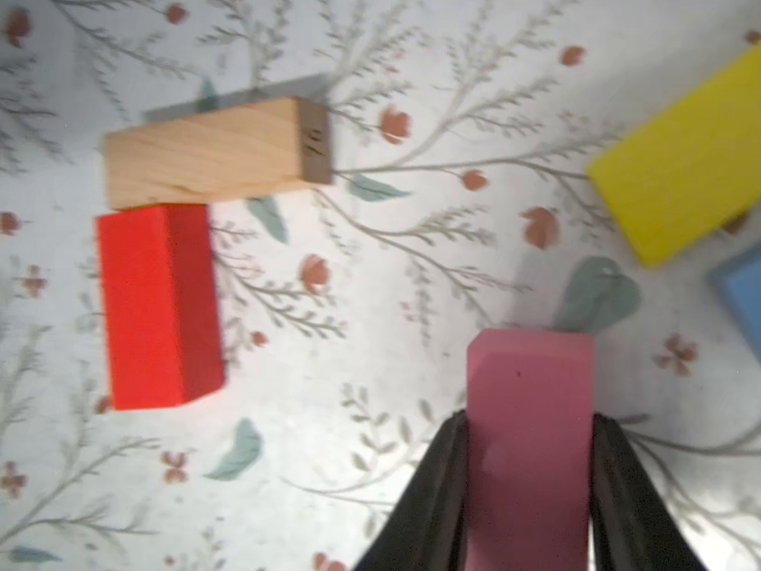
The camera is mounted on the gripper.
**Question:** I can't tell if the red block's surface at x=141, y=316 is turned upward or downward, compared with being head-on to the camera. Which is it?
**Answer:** Downward.

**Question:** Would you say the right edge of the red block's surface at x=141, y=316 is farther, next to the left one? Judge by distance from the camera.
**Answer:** Nope.

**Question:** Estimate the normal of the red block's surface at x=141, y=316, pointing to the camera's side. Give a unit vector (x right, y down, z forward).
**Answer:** x=-0.52, y=0.13, z=-0.85

